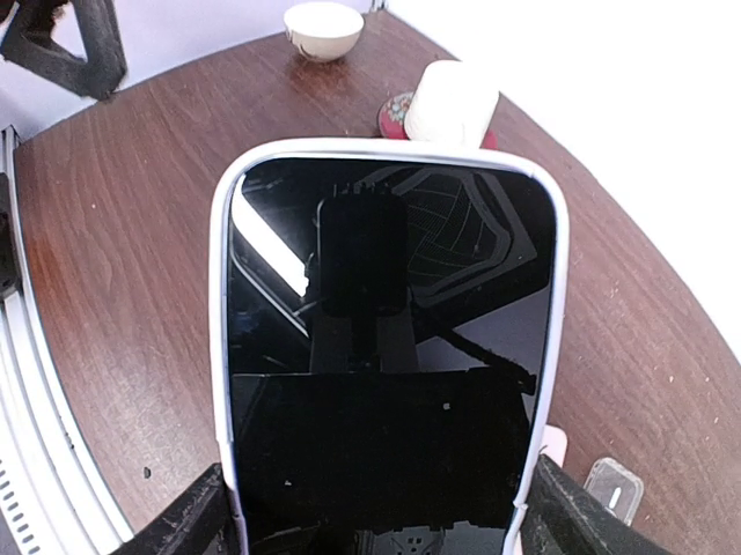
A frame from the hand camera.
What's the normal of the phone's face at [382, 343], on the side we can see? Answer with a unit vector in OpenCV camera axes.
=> x=0.02, y=0.07, z=-1.00
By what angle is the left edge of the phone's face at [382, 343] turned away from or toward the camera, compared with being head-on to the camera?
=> toward by 3 degrees
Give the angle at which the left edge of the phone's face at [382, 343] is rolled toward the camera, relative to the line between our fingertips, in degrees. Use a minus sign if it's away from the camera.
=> 2
